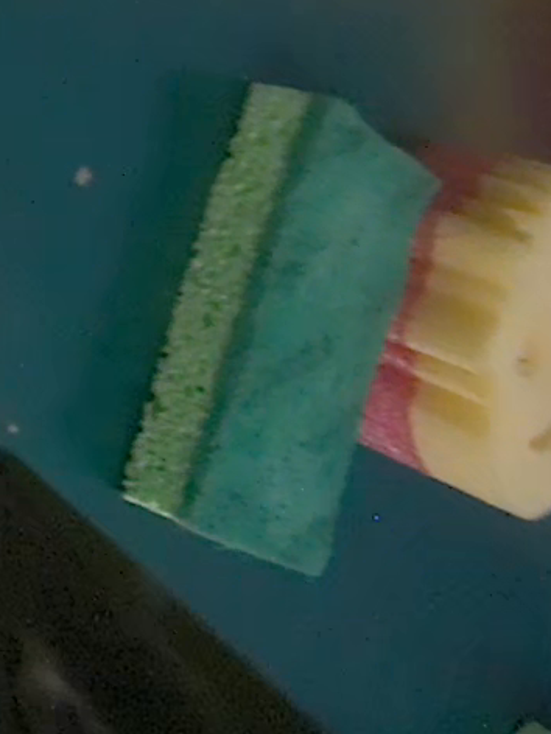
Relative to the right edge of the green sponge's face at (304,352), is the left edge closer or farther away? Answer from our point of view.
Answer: Closer.
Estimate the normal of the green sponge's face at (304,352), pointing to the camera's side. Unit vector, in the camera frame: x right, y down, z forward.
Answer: x=0.87, y=0.31, z=-0.40
